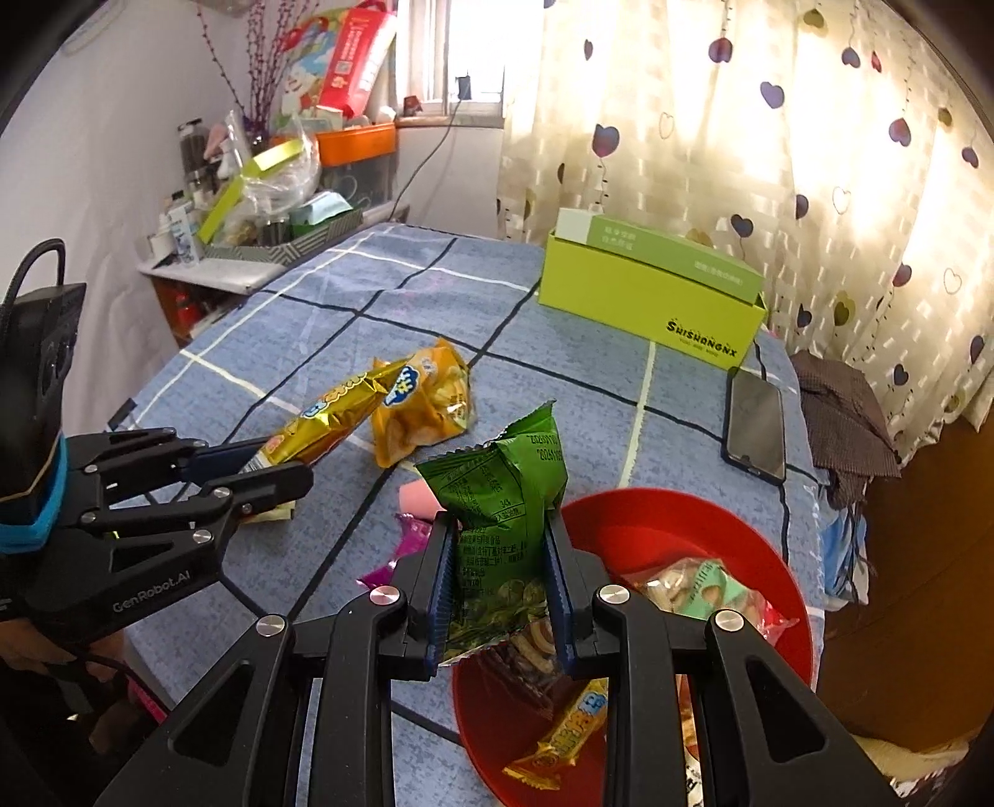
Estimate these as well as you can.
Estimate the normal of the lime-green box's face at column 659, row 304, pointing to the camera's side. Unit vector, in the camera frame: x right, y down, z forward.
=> (-0.41, 0.63, -0.66)
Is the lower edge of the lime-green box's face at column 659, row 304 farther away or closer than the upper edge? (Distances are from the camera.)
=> farther away
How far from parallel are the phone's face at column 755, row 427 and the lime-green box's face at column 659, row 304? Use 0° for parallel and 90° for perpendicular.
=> 89 degrees
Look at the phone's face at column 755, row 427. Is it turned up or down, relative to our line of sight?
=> up
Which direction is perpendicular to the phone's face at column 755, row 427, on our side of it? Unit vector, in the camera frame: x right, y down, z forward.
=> (0.03, -0.72, -0.69)
